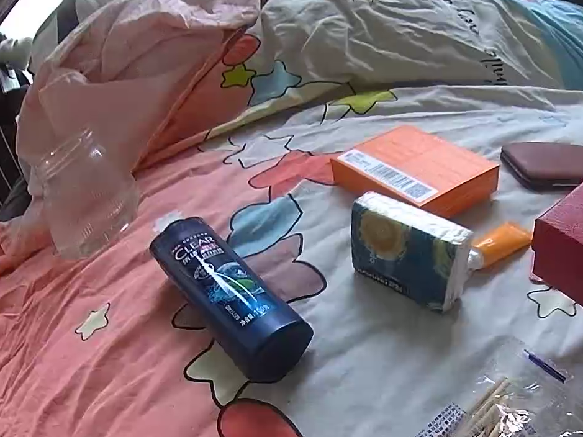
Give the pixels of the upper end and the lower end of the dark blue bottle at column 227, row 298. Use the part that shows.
column 170, row 223 and column 290, row 369
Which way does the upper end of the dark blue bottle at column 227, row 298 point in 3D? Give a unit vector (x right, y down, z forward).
(-0.56, -0.45, 0.70)
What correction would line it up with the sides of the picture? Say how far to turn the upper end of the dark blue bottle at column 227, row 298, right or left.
turn it right by 40 degrees
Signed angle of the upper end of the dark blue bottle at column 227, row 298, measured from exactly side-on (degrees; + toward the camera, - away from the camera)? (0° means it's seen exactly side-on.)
-47
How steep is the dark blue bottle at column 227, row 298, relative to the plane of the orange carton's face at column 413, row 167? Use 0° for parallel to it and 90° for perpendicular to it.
6 degrees
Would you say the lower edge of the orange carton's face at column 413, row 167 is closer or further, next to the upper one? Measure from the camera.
closer
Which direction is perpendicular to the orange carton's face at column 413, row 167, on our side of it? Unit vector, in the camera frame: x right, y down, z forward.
(-0.27, -0.77, -0.57)
